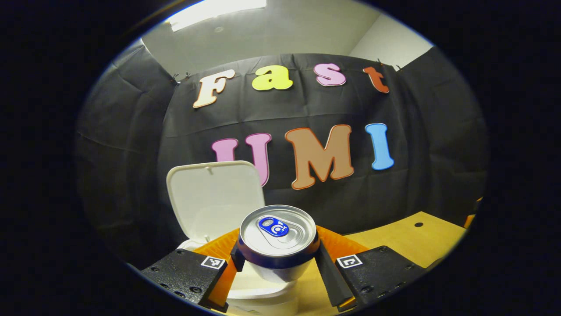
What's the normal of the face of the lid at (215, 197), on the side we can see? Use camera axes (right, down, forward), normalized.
(0.17, 0.04, -0.99)

